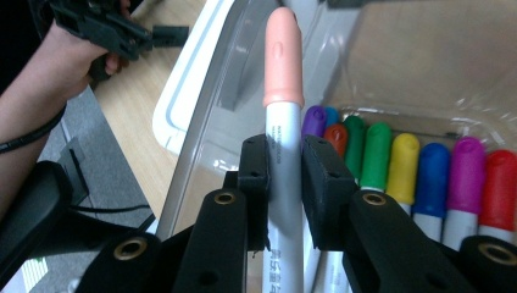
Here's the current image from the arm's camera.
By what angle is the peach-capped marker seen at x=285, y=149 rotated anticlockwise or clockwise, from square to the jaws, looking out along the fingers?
0°
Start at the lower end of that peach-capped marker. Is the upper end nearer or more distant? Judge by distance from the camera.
more distant
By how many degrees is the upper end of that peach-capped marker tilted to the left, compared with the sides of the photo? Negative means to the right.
1
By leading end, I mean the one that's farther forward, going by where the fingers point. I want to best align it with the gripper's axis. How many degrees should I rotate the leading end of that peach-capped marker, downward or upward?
turn it 60° downward
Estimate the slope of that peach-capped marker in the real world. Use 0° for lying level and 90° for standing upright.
3°
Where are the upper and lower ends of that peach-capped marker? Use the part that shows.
x=282, y=7 and x=287, y=292
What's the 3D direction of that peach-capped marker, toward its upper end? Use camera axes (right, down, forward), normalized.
x=0.00, y=-0.98, z=0.21
